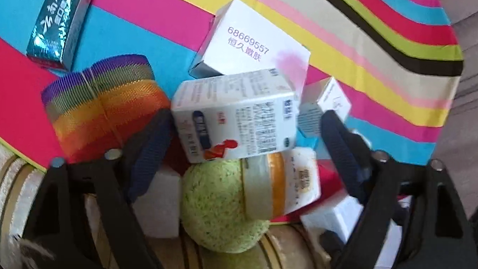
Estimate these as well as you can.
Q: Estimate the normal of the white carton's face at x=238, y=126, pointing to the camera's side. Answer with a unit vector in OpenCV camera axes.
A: [0.05, 0.57, -0.82]
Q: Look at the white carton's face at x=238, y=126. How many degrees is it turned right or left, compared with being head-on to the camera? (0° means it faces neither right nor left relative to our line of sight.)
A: 4 deg right.
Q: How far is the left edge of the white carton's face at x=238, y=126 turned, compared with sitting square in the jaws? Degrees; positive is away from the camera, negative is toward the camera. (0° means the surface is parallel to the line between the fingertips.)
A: -4
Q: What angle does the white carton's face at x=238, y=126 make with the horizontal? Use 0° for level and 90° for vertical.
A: 43 deg.
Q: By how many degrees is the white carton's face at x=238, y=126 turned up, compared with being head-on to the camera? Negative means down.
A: -32
